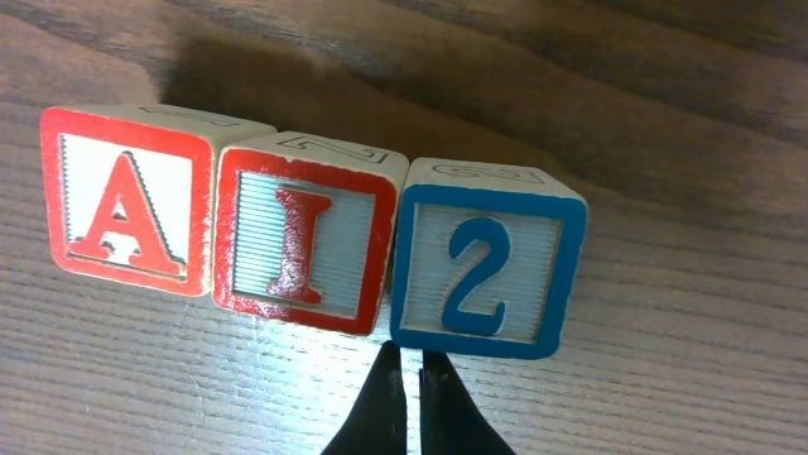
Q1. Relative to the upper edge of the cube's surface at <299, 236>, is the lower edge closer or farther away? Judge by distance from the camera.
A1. Farther away.

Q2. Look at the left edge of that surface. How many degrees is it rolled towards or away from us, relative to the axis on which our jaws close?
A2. Away from us by 4 degrees.

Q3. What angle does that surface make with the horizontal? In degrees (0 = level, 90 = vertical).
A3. 0 degrees.

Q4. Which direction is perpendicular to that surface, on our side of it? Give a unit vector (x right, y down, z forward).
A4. (-0.06, 0.29, -0.96)

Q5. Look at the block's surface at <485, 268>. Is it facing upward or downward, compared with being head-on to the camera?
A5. Downward.

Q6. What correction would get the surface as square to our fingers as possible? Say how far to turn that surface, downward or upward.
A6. Turn it downward by 8 degrees.

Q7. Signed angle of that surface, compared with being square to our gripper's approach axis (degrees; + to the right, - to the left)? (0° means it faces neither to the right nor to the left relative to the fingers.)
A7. -3

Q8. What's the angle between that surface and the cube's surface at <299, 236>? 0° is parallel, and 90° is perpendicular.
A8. 1 degree.

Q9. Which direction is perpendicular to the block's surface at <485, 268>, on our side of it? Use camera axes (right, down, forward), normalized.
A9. (-0.05, 0.29, -0.95)

